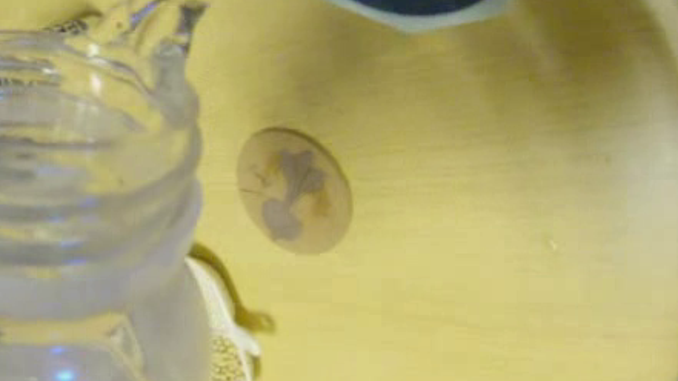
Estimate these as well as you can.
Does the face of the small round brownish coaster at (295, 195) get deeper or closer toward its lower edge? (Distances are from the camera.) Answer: deeper
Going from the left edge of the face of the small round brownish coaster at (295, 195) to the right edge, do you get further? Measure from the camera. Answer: no
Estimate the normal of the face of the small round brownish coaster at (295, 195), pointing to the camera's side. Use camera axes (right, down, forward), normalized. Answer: [-0.51, 0.38, -0.77]
